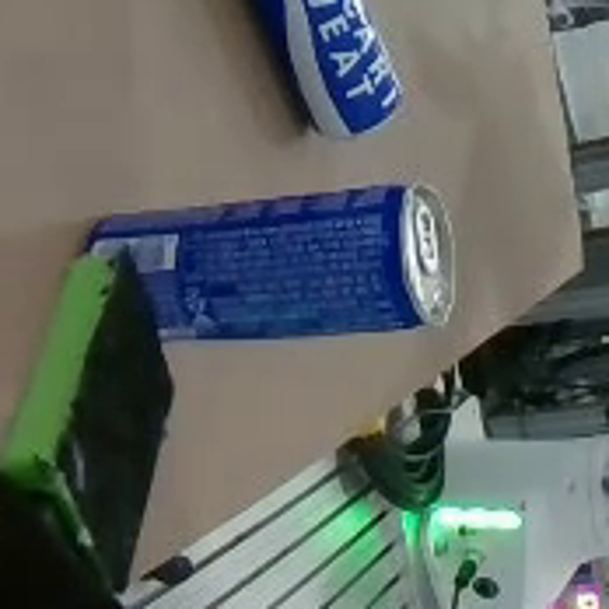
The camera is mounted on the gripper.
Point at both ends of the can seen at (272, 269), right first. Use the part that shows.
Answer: (454, 262) and (90, 270)
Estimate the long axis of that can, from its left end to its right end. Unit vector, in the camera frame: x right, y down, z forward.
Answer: [0.92, -0.02, -0.40]
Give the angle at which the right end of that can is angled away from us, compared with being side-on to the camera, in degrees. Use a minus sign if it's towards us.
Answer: -25
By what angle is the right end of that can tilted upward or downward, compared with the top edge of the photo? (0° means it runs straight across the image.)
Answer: Up by 1°
